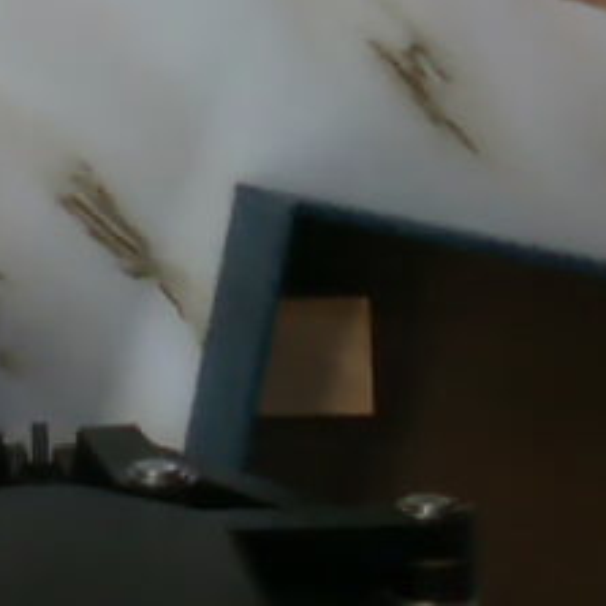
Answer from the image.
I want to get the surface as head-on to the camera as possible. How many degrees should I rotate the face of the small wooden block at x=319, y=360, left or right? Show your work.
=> Normal (right, down, forward): [0.12, 0.16, -0.98]
Result: turn it left by 8 deg
